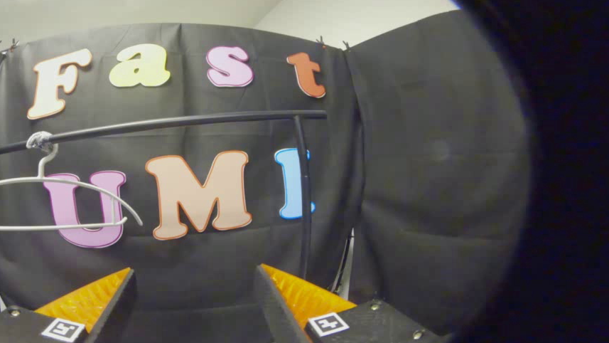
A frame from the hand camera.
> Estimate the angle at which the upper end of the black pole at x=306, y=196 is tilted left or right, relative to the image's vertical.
2° left
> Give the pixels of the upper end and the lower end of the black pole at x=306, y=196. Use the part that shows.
x=296, y=114 and x=302, y=279
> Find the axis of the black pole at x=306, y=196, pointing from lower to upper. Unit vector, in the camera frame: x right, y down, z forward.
[-0.07, -1.00, -0.03]
